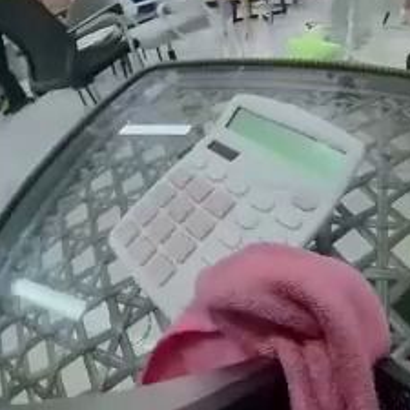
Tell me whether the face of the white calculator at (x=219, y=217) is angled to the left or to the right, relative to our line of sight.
to the left

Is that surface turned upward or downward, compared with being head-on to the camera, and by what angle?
30 deg upward

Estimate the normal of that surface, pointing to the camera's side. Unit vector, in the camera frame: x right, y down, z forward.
[-0.44, -0.50, -0.75]

